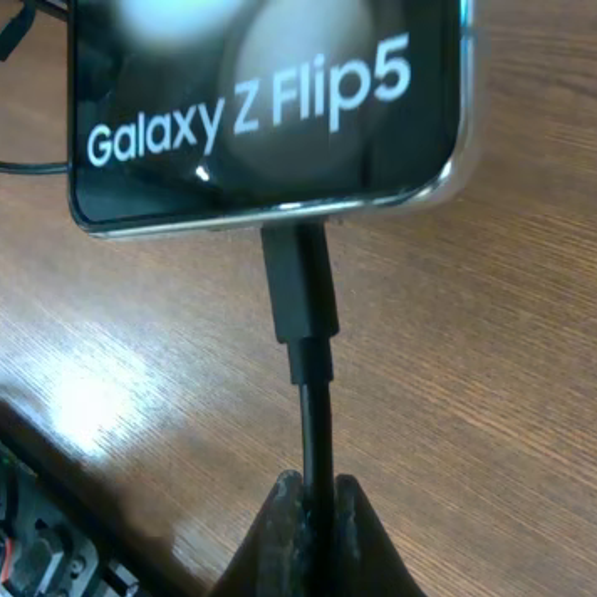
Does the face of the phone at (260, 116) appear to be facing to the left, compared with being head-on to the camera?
Yes.
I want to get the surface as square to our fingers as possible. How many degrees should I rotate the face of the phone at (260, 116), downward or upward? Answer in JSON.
{"turn": "down", "degrees": 23}
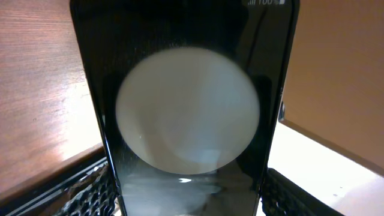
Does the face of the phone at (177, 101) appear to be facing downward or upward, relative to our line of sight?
Down.
